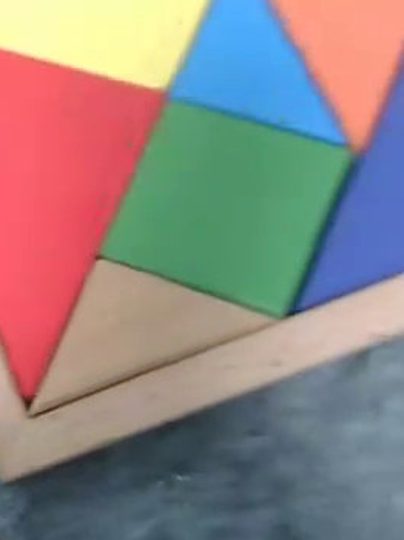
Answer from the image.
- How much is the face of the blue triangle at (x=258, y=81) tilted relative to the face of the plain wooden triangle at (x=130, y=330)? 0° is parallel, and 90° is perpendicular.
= 3 degrees
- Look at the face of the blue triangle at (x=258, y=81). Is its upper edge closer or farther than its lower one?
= Farther
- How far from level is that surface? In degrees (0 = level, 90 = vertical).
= 2 degrees
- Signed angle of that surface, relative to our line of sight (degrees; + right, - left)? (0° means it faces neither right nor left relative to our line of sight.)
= 12
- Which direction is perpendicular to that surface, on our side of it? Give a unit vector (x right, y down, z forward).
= [0.15, -0.32, -0.94]
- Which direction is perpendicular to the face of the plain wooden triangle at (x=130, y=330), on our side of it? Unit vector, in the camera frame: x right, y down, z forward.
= [0.13, -0.27, -0.95]
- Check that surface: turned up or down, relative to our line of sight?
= Up
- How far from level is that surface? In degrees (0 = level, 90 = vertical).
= 2 degrees
